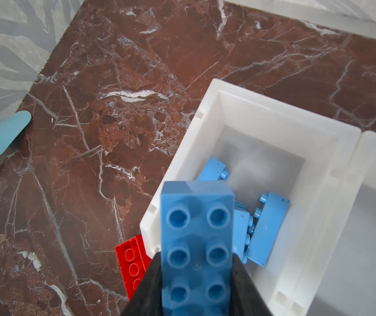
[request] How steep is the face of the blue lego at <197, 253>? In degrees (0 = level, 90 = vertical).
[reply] 23 degrees
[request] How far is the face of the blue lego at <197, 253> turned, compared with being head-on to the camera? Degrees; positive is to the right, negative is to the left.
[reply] 4
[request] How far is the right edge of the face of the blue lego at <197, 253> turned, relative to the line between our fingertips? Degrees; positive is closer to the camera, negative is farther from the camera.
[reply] -2
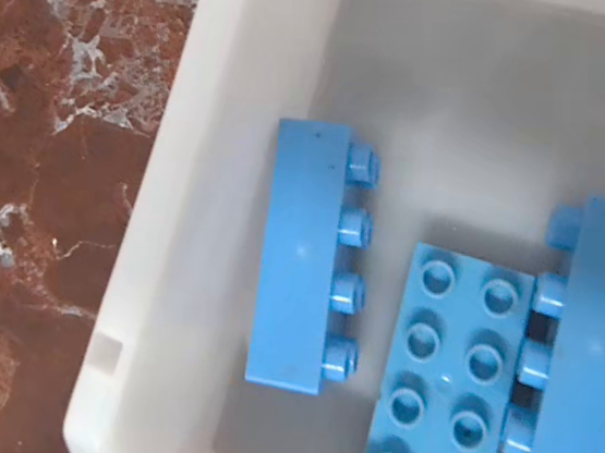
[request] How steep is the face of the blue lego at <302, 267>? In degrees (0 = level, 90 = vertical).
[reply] 2 degrees
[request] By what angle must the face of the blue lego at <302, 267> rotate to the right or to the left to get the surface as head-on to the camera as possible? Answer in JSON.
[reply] {"turn": "right", "degrees": 11}
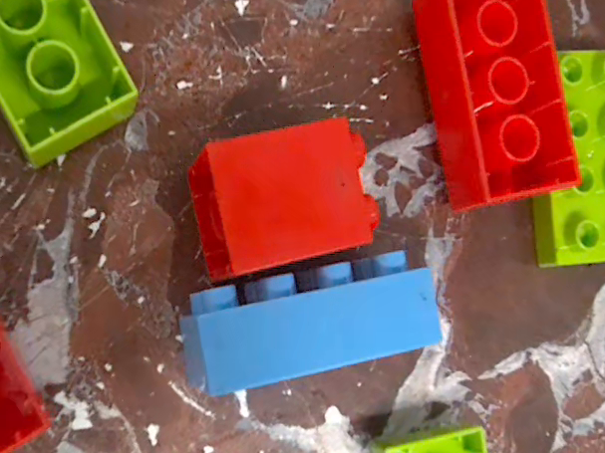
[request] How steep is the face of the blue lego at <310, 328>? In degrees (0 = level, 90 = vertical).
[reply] 0 degrees
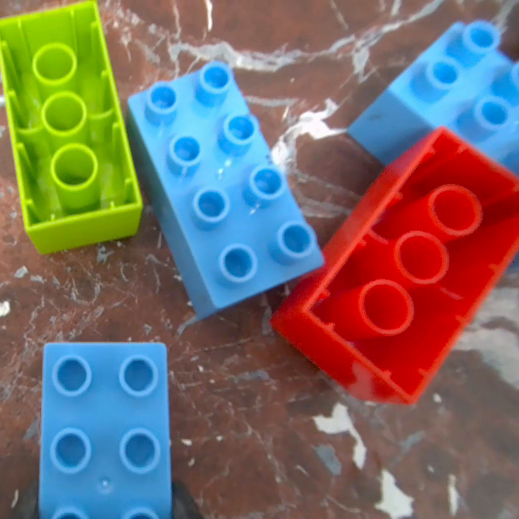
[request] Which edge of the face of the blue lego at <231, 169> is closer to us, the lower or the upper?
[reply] Lower
